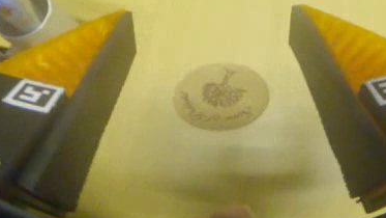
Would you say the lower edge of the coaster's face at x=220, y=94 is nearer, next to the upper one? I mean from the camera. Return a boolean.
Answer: true
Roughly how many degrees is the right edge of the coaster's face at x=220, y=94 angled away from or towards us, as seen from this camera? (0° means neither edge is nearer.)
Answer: 10° towards
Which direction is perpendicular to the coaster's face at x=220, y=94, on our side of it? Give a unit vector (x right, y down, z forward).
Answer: [-0.23, -0.19, -0.95]
